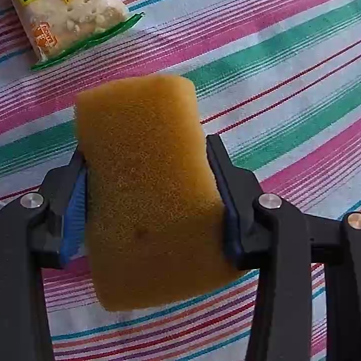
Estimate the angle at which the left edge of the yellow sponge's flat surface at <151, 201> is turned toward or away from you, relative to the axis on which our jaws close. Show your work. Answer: Normal (right, down, forward): [-0.09, 0.06, -0.99]
Line between the fingertips: [0.99, -0.02, 0.10]
Result: 11° away from me
